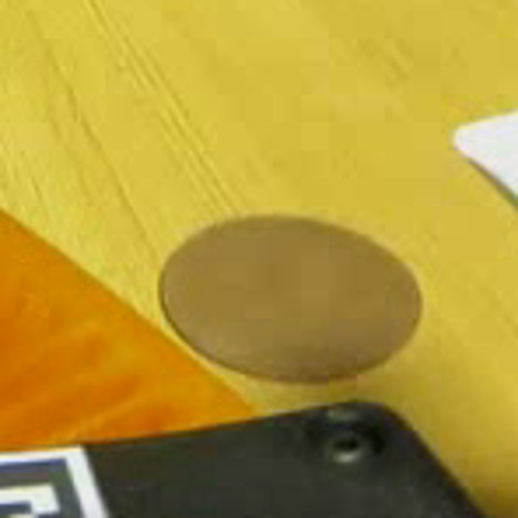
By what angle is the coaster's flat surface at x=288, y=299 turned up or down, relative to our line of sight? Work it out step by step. Normal (right, down, forward): [0.28, -0.68, -0.68]
Result: up by 43°
